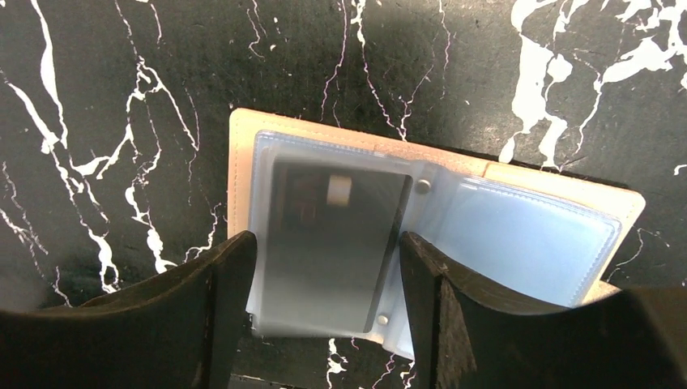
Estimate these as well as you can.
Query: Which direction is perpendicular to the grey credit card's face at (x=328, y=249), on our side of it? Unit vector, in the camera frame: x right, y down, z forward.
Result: x=-0.12, y=0.41, z=-0.90
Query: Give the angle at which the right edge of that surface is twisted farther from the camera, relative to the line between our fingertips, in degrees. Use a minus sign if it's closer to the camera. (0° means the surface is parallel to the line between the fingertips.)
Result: -8
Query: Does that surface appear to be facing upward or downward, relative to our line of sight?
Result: Down
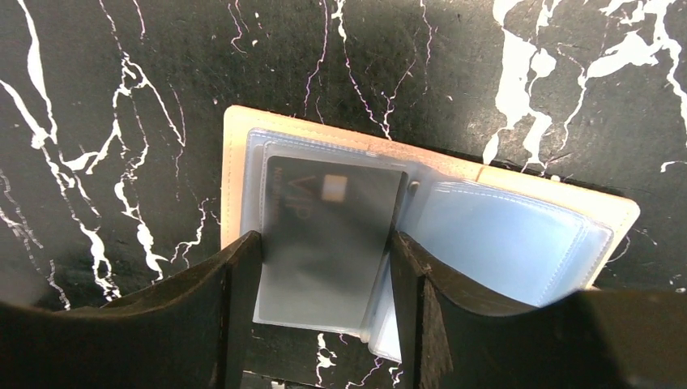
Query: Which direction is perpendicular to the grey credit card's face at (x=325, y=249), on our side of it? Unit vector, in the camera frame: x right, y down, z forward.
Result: x=0.03, y=0.44, z=-0.90
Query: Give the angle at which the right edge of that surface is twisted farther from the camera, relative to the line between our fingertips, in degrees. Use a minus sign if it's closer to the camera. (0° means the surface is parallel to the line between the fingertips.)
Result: 1
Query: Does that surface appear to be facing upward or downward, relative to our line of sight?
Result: Down
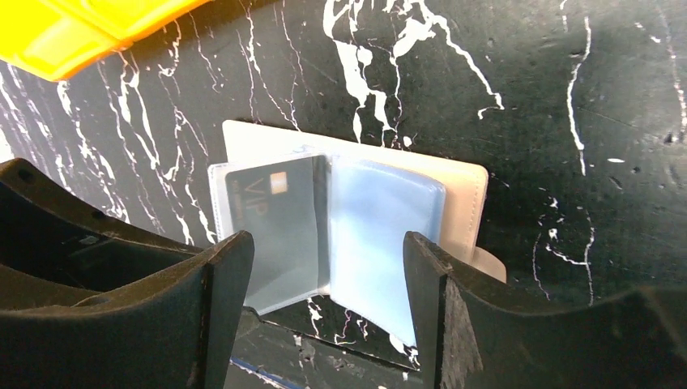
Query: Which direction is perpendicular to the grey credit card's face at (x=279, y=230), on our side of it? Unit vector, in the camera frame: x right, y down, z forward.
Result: x=0.61, y=0.31, z=-0.73
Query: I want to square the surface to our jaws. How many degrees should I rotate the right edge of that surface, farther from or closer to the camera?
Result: Turn it closer to the camera by 37°
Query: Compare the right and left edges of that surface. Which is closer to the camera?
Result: Left
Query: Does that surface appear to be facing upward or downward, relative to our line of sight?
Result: Down
